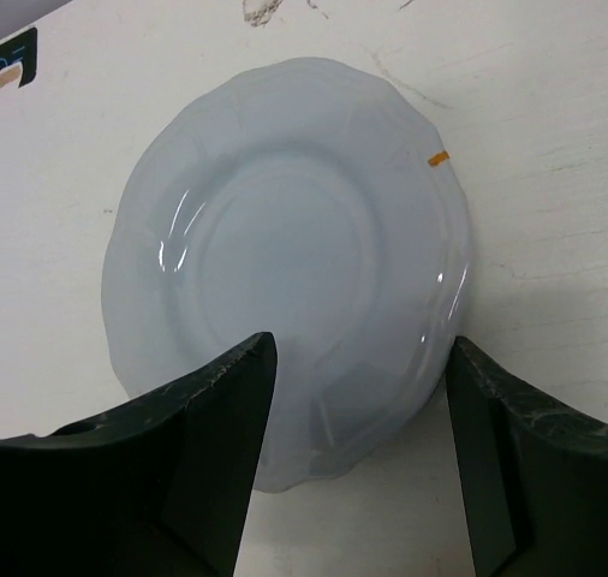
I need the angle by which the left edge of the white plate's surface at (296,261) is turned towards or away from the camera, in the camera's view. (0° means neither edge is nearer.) Away from the camera by 33 degrees.
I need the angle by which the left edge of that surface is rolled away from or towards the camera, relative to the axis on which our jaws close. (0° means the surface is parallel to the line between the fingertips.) Away from the camera by 22 degrees.
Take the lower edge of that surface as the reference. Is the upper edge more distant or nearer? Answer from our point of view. More distant.
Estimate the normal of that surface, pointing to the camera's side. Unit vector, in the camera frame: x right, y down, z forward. (-0.52, -0.09, -0.85)
